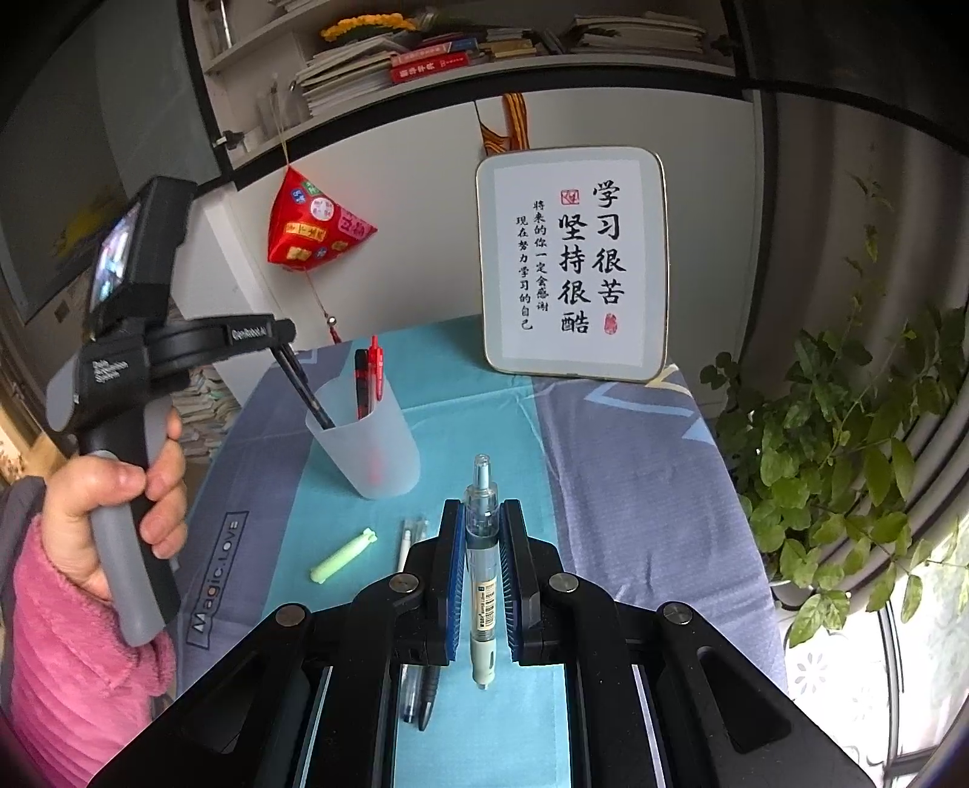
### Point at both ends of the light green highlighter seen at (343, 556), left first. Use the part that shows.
(311, 580) and (375, 532)

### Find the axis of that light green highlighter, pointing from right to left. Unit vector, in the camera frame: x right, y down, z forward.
[-0.73, 0.52, -0.44]

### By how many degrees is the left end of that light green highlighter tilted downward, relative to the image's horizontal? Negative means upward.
37

